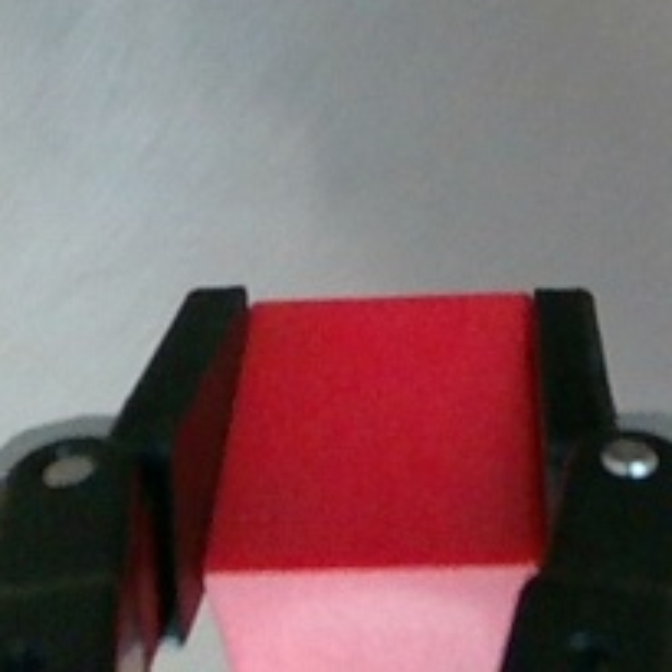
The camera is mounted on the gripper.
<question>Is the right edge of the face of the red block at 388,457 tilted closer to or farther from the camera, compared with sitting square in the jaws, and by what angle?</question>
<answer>3 deg closer to the camera.</answer>
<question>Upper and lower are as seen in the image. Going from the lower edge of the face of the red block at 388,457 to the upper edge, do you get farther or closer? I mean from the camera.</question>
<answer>Farther.</answer>
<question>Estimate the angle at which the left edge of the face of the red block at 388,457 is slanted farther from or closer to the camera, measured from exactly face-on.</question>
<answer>8 deg farther from the camera.</answer>
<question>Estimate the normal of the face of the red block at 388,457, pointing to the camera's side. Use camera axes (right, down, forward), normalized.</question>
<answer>(-0.13, -0.65, -0.75)</answer>
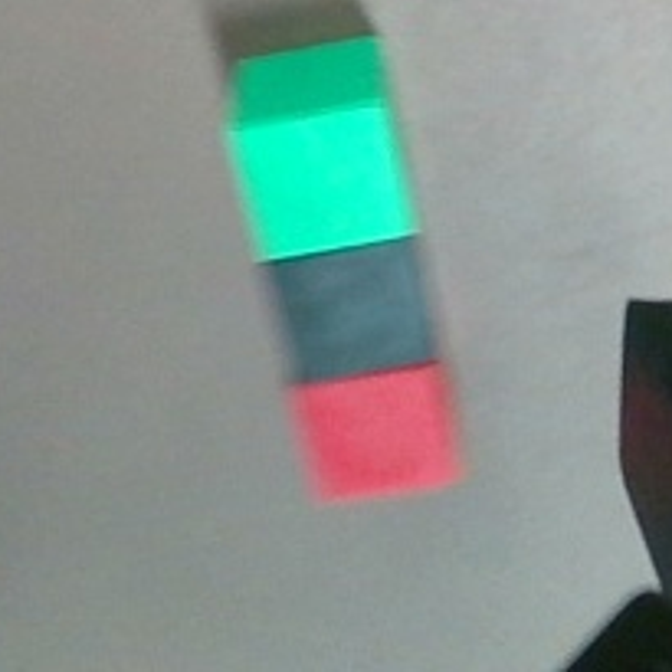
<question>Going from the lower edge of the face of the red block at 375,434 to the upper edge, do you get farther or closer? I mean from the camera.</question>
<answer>Closer.</answer>
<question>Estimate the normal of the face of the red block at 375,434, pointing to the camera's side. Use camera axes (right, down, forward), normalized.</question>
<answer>(0.06, 0.63, -0.77)</answer>
